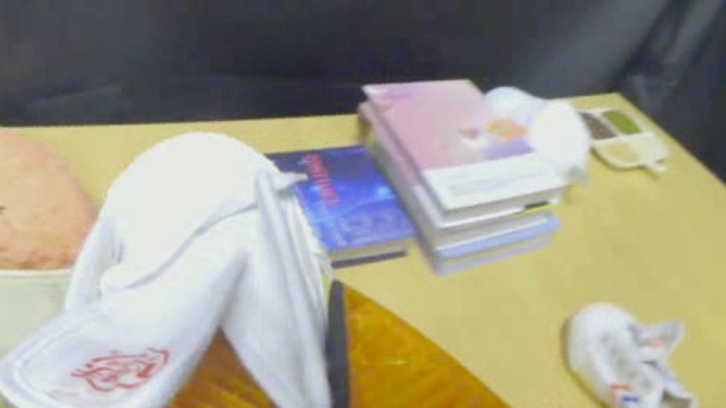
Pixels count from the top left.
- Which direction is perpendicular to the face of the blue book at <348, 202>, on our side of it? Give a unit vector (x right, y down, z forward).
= [0.18, -0.69, -0.70]
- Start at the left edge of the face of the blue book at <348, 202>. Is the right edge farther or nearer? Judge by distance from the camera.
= farther
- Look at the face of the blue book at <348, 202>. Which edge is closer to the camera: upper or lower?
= the lower edge
